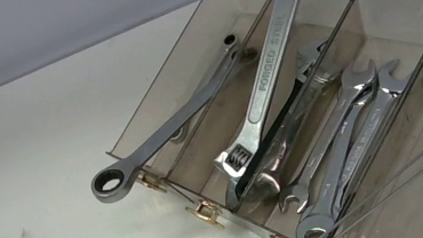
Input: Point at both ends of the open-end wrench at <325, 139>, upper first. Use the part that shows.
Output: <366, 58> and <287, 213>
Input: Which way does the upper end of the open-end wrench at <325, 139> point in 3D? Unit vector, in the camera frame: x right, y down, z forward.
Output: (0.47, -0.84, 0.27)
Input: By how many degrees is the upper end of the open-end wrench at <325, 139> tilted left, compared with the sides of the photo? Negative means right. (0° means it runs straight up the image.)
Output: -27
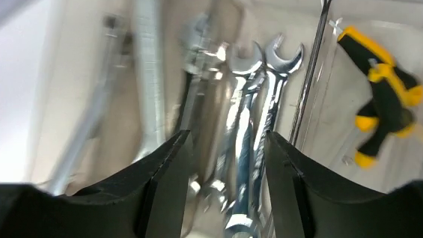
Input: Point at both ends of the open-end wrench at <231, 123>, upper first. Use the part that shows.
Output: <249, 41> and <212, 209>
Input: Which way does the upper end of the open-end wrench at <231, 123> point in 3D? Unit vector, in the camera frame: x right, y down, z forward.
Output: (0.21, -0.96, -0.16)
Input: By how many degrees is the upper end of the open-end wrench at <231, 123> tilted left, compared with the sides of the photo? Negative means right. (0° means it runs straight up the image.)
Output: -13
